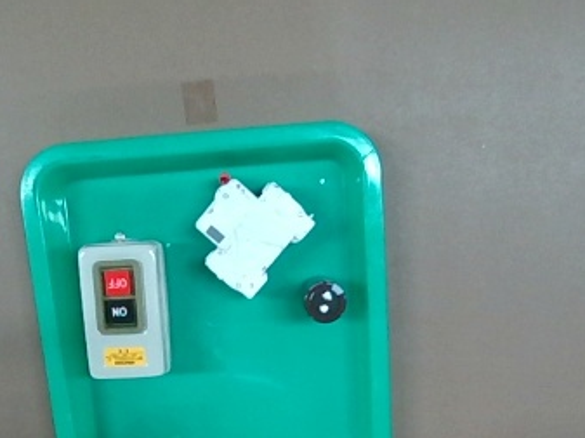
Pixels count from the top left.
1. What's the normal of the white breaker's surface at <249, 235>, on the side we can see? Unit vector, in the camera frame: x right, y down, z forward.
(0.08, -0.02, -1.00)
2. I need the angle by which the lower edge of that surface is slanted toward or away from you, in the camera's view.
0 degrees
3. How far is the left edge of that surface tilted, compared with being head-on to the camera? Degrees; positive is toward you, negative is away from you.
1
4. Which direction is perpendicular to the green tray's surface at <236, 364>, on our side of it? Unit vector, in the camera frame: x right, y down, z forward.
(0.05, 0.01, -1.00)
